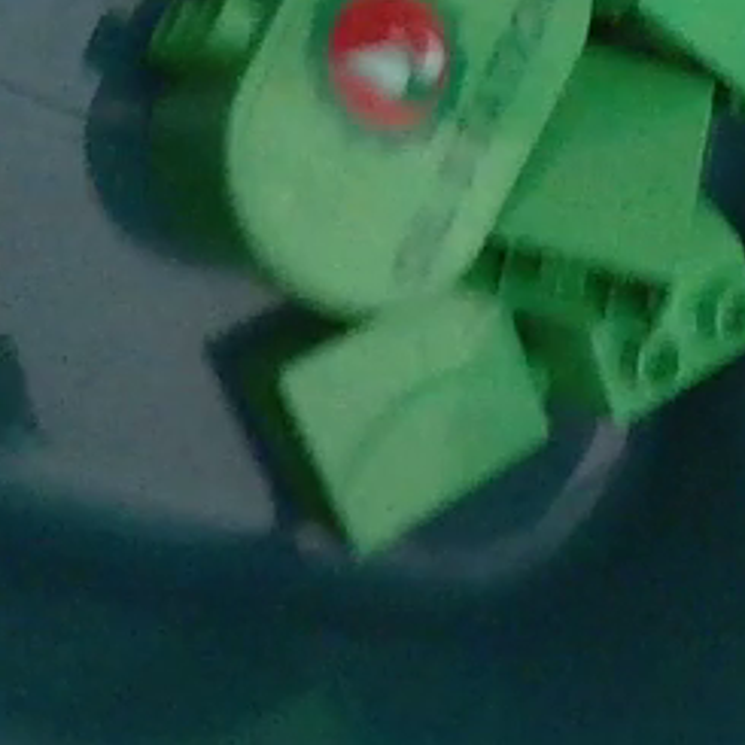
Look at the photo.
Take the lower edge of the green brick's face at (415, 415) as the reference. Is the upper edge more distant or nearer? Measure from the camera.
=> nearer
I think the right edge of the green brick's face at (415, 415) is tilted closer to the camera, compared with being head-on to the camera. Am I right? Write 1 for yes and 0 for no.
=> 0
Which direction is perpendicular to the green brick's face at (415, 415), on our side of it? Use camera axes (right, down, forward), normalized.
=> x=0.44, y=0.18, z=-0.88
